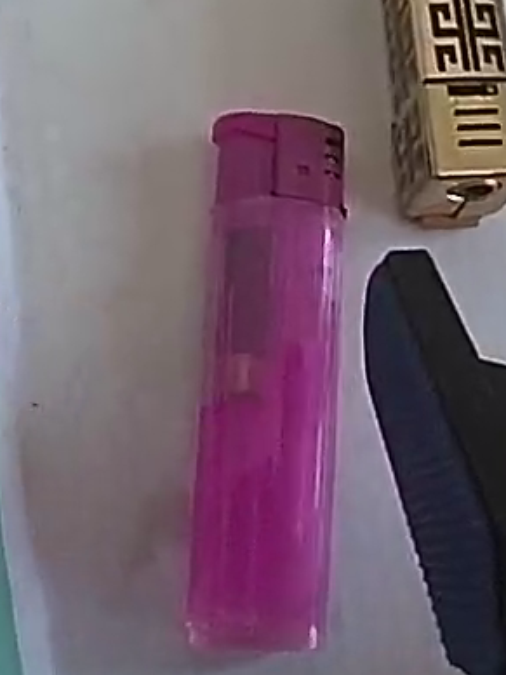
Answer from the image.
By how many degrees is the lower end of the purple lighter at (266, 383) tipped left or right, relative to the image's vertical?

3° left

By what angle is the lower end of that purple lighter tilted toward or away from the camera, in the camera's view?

5° toward the camera

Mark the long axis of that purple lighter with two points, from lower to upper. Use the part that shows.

(251, 650) and (275, 113)

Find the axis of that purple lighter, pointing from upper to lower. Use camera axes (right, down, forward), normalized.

x=-0.04, y=0.99, z=-0.13

